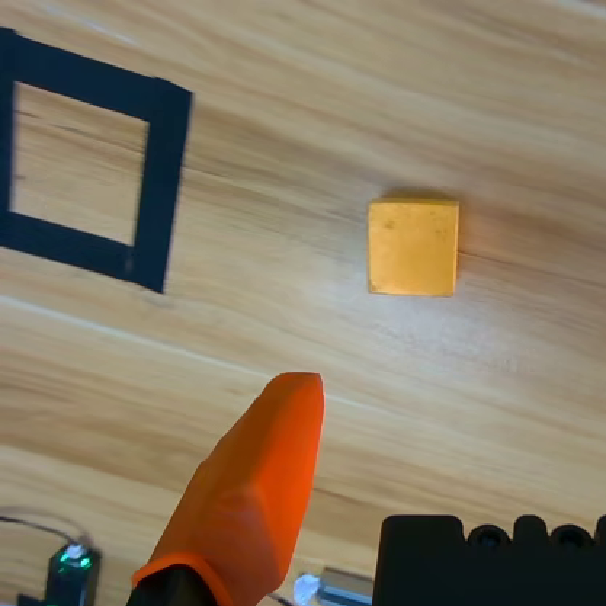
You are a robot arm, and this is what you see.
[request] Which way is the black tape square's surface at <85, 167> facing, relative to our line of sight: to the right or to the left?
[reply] left
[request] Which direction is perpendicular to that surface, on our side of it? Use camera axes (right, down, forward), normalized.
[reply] [-0.29, 0.23, -0.93]
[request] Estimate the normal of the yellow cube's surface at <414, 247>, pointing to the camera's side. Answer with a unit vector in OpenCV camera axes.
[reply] [-0.27, 0.22, -0.94]
